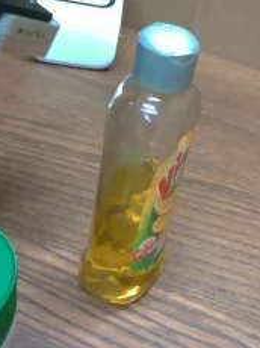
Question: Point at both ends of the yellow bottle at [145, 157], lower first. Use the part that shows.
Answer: [112, 303] and [174, 25]

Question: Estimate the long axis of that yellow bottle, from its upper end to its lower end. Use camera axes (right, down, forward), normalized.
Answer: x=-0.16, y=0.83, z=0.54

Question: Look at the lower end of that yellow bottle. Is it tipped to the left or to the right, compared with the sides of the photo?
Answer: left

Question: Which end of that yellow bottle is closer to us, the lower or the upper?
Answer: upper

